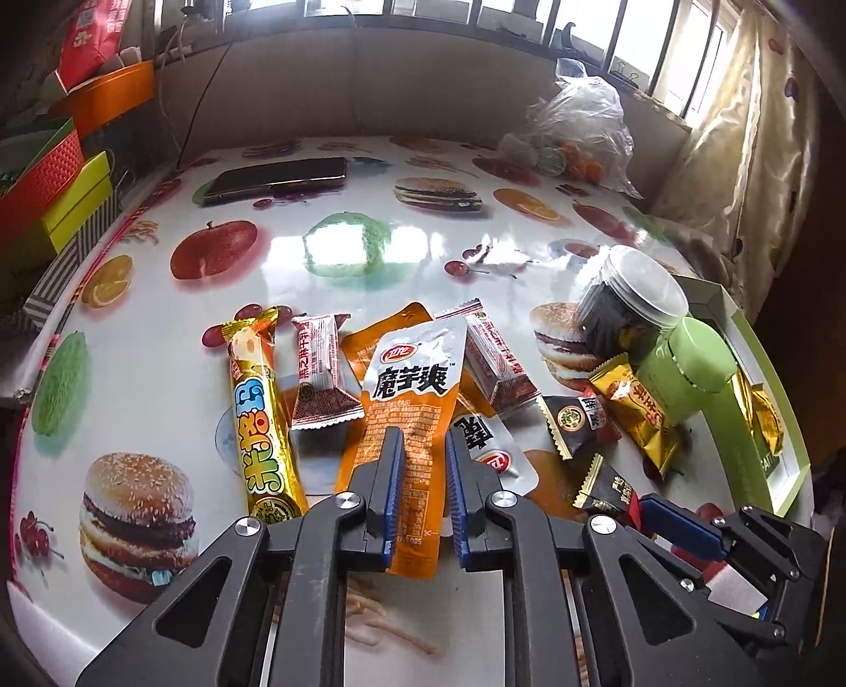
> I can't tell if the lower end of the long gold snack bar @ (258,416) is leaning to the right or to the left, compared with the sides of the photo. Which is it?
Right.
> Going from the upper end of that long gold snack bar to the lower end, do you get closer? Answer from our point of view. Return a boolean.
True
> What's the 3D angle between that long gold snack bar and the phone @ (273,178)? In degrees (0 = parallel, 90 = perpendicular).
80 degrees.
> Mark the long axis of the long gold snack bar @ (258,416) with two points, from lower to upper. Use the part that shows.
(283,521) and (246,309)
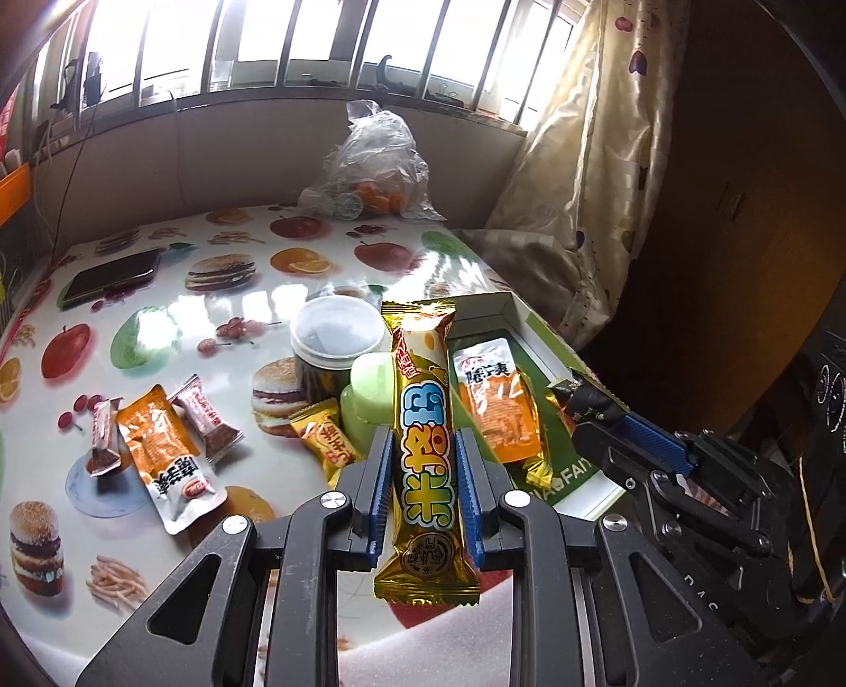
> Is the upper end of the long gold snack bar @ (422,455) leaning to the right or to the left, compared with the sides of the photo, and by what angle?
2 degrees left.
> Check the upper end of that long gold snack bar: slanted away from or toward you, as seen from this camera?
Away.
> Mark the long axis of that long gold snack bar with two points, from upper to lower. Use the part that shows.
(418,301) and (427,607)
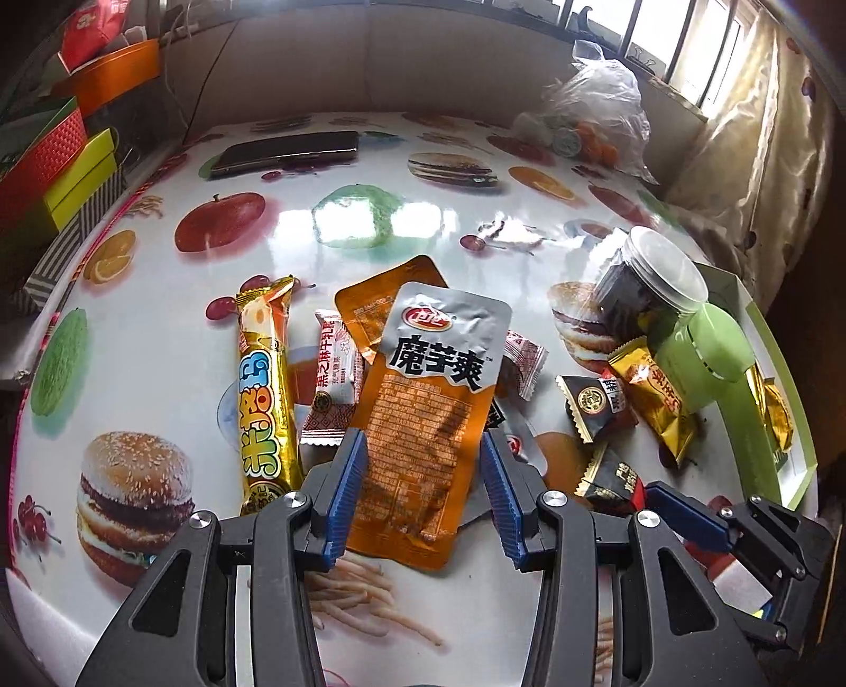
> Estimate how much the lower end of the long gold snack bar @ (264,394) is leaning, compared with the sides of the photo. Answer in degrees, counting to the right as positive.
3
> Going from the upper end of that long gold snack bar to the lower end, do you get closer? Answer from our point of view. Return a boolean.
True
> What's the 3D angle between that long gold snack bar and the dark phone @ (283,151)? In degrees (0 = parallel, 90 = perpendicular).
85 degrees.
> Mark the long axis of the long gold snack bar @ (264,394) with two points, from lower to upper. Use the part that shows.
(278,512) and (264,274)
